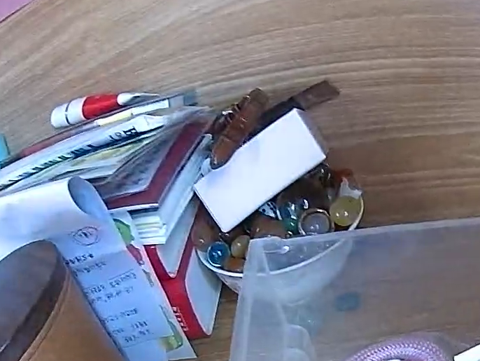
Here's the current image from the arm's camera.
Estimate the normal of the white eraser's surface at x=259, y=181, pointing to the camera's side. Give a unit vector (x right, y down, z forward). (-0.19, 0.17, -0.97)
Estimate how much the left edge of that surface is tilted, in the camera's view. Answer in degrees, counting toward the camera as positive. -9
